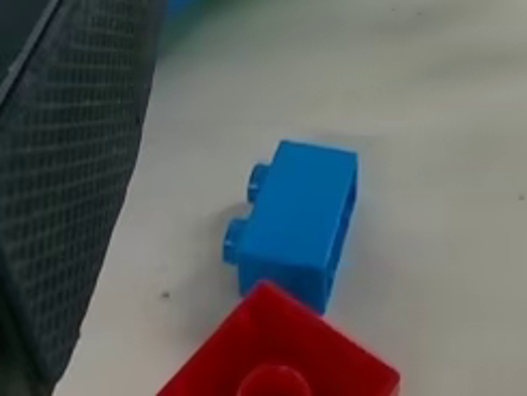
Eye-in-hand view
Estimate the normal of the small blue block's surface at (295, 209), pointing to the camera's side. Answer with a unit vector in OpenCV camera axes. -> x=-0.09, y=-0.65, z=-0.75
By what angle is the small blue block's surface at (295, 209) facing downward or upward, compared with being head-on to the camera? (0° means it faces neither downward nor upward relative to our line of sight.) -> 40° upward
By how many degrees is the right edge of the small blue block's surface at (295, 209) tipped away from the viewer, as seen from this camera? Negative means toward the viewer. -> -5
